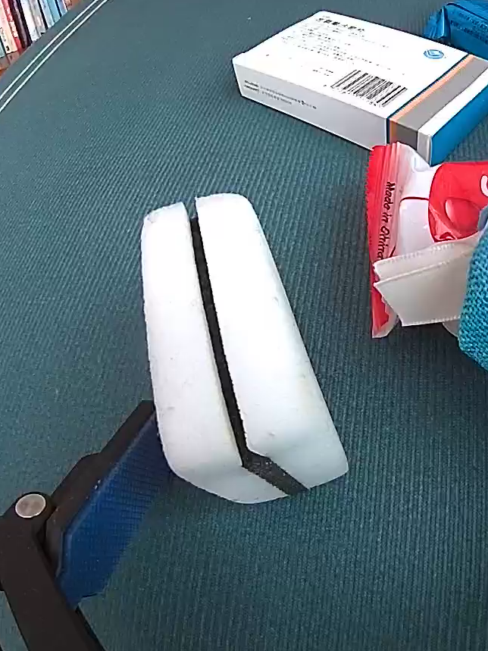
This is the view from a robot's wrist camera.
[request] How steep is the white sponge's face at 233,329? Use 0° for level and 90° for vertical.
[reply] 2 degrees
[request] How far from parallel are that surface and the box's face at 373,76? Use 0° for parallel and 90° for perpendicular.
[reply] 2 degrees
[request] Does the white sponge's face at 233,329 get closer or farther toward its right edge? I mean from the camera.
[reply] Closer
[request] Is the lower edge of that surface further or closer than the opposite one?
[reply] Closer
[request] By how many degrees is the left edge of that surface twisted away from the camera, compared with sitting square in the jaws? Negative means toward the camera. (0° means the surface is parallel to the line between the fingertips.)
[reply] 3
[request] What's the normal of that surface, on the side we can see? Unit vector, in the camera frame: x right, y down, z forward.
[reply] (-0.27, -0.47, -0.84)
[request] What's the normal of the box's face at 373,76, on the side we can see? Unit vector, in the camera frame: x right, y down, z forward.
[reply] (-0.24, -0.47, -0.85)
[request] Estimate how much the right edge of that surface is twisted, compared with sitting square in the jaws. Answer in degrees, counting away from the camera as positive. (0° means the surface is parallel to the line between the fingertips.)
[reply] -1
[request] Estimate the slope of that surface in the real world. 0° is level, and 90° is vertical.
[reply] 1 degree
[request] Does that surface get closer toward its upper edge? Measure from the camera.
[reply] No
